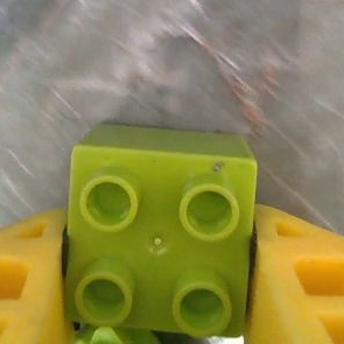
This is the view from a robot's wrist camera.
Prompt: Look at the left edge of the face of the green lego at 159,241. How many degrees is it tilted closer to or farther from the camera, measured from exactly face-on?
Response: 3° farther

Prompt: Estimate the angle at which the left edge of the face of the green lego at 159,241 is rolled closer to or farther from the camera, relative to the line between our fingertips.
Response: 2° farther

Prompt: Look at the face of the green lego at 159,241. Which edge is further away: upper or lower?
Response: lower

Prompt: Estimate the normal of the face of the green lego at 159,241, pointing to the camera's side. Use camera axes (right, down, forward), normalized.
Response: (-0.02, 0.22, -0.98)

